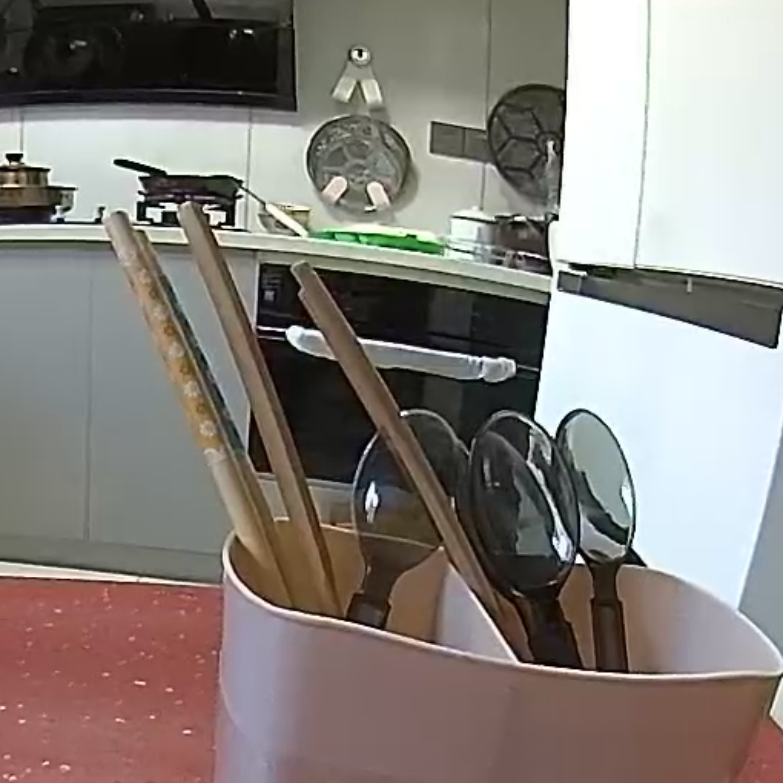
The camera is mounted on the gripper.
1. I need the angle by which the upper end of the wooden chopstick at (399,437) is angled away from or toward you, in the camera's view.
Away by 6°.
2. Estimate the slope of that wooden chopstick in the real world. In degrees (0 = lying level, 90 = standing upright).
50°.
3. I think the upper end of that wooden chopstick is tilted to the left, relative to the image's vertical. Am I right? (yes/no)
Yes.
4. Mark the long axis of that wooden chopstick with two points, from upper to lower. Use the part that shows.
(293,265) and (493,615)
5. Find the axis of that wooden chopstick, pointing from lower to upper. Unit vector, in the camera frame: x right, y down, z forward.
x=-0.48, y=-0.86, z=0.15
